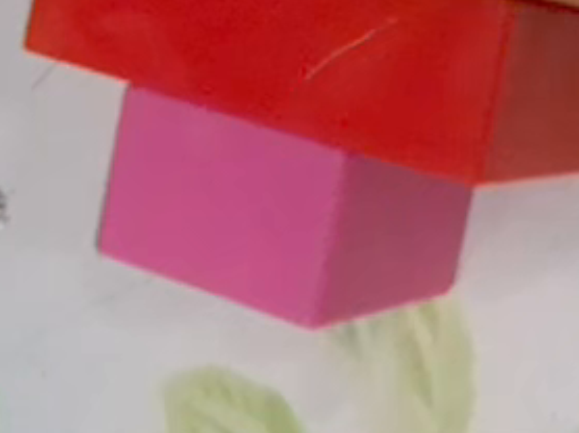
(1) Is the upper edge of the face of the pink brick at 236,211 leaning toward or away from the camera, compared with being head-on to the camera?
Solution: toward
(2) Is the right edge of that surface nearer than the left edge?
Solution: yes
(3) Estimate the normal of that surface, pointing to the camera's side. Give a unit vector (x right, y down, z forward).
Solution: [-0.58, 0.13, -0.81]
